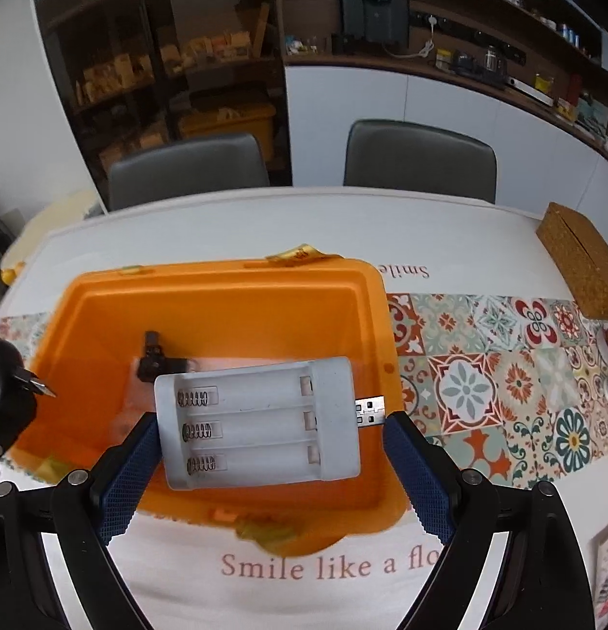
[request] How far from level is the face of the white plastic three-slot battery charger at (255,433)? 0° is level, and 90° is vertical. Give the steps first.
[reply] Normal (right, down, forward): x=0.06, y=-0.25, z=-0.97
Up: x=0.00, y=-0.60, z=-0.80
Result: 23°
